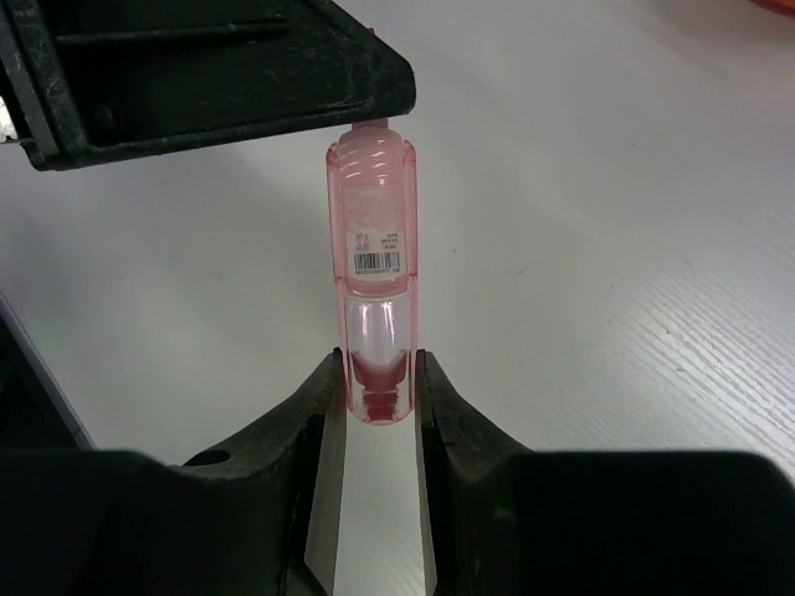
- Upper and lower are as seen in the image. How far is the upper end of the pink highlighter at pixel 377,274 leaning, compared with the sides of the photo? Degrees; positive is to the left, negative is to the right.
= 1
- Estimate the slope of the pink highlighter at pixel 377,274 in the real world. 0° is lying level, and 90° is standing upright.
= 12°
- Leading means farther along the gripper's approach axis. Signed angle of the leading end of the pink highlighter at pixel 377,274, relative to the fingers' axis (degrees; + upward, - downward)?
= 39
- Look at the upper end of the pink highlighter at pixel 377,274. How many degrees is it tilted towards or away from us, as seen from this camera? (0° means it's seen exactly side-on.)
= 4° away
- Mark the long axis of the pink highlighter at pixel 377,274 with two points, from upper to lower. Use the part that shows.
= 373,119 and 380,424
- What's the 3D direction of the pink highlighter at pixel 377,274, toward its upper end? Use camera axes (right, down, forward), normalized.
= [-0.02, -1.00, 0.02]
